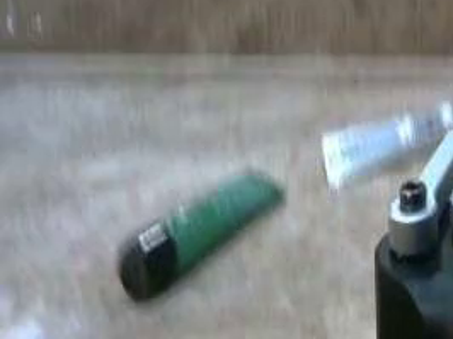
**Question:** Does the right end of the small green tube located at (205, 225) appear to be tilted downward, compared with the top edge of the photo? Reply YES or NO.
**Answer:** NO

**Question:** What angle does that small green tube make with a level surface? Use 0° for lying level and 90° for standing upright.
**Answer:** 76 degrees

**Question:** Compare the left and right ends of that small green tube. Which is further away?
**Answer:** Right

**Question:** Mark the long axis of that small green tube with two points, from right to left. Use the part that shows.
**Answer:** (276, 176) and (122, 283)

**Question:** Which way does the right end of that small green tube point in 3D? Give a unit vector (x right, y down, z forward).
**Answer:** (0.68, -0.30, 0.67)

